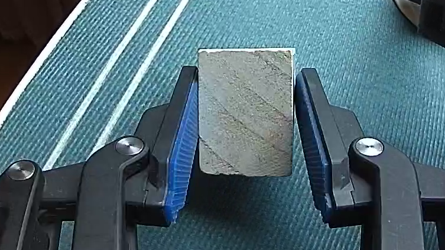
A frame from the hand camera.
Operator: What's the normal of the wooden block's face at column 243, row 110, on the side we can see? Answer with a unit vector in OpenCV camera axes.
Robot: x=-0.20, y=0.11, z=-0.97
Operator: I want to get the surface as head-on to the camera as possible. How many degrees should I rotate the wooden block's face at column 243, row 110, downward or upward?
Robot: Turn it up by 4 degrees.
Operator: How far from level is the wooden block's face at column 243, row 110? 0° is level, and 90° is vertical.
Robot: 30 degrees.
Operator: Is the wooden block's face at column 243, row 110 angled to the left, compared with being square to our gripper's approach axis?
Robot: Yep.
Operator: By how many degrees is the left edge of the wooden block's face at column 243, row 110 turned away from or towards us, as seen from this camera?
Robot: Away by 8 degrees.
